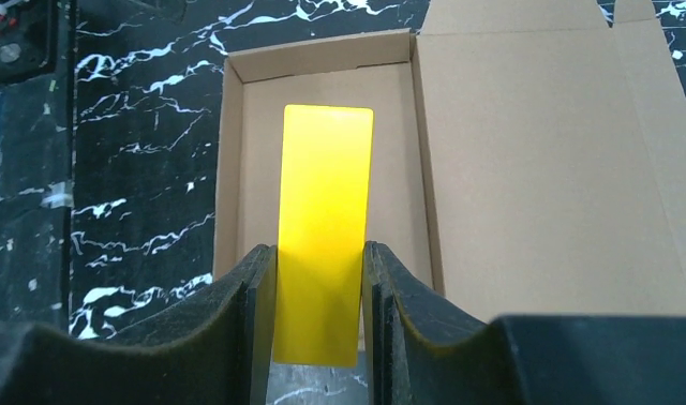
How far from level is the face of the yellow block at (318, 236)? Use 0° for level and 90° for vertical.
25 degrees
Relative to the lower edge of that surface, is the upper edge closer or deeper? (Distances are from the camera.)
Closer
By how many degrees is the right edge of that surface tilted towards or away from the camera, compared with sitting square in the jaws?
Towards by 1 degree
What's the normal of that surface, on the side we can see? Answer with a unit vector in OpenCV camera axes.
x=0.01, y=0.09, z=-1.00
